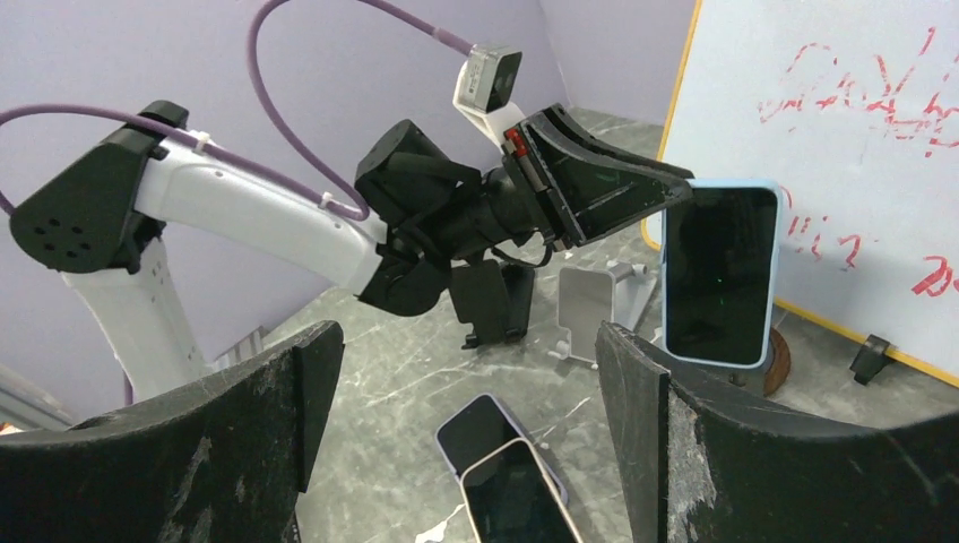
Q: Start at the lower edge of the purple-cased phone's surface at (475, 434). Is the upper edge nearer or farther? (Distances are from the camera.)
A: farther
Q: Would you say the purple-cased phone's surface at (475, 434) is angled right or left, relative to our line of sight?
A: left
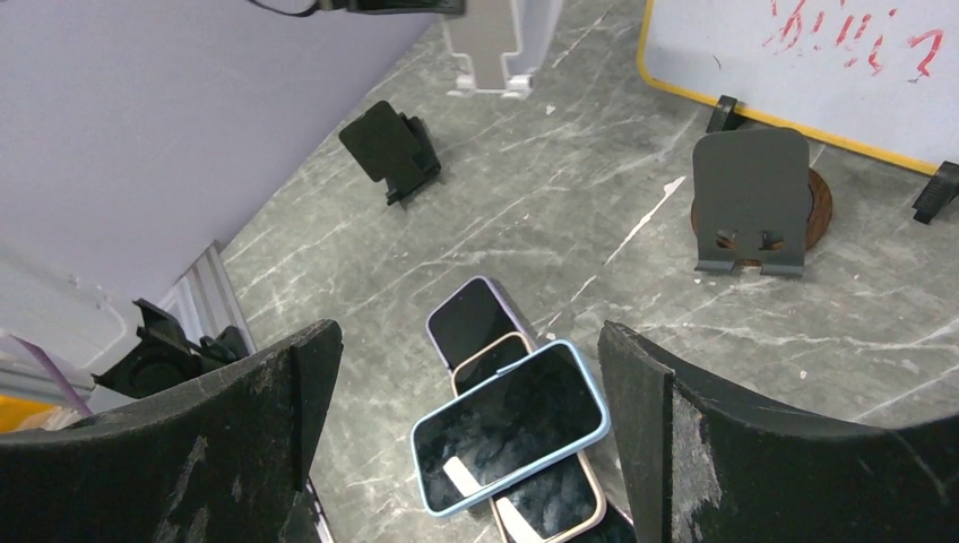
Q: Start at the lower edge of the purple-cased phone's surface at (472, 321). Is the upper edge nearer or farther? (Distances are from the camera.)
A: farther
